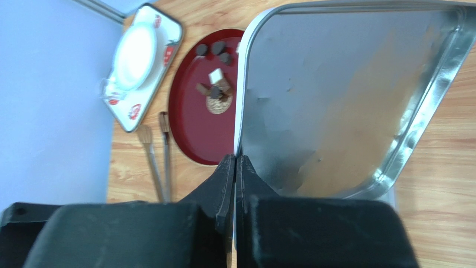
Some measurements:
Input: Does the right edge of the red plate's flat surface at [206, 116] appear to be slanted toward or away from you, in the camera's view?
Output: toward
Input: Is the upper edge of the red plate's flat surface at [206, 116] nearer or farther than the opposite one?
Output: farther
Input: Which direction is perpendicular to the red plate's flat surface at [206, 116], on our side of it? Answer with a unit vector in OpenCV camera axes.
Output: (-0.57, -0.12, -0.81)
